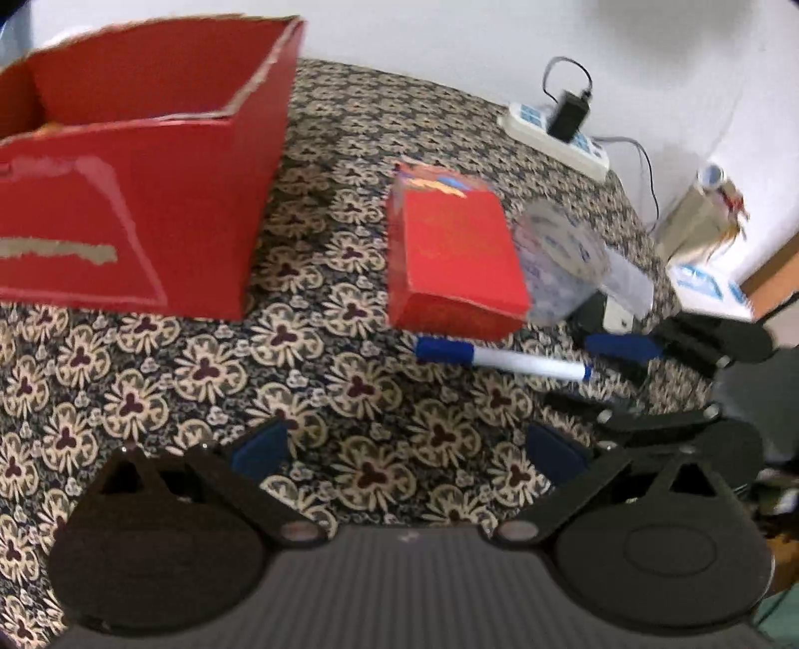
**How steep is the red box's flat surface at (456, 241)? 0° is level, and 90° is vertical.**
1 deg

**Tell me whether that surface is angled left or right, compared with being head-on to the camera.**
right

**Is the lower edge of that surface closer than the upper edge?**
yes

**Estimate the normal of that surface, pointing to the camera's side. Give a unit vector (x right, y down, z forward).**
x=0.26, y=-0.52, z=-0.81

